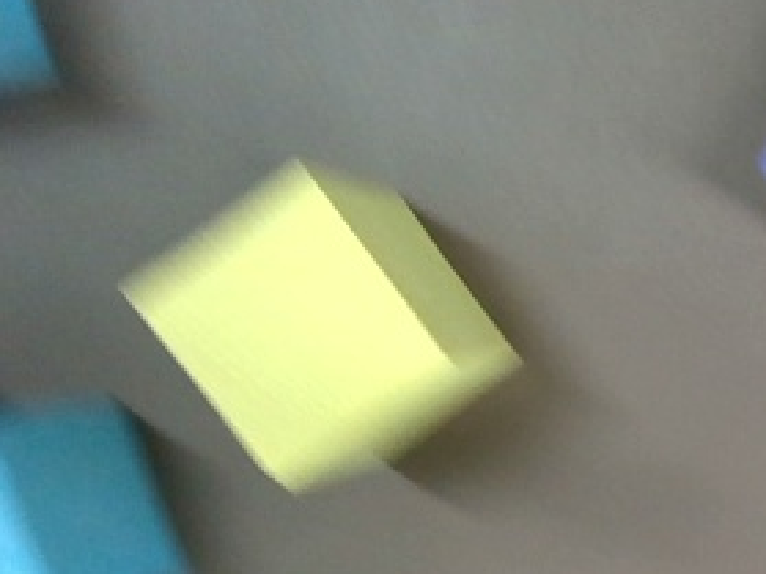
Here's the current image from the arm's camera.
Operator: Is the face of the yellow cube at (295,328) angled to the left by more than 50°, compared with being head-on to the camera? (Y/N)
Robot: N
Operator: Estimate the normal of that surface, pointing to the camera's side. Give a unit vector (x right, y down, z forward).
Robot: [-0.40, -0.03, -0.91]
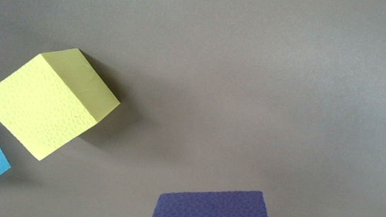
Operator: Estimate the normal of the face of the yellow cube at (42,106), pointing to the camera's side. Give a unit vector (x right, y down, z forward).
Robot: [-0.05, 0.25, -0.97]
